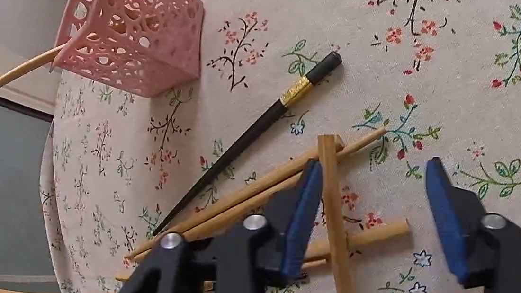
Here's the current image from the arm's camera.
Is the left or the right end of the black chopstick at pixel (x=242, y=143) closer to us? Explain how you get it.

Ends: right (x=338, y=54); left (x=153, y=236)
Axis, left to right (right, down, forward): (0.68, -0.62, -0.39)
Result: Right

